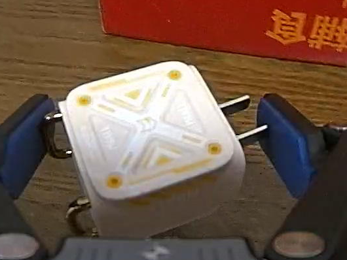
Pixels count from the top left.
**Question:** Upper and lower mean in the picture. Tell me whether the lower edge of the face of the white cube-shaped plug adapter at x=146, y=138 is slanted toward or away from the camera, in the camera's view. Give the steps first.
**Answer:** Normal (right, down, forward): [-0.02, -0.61, -0.79]
Result: toward

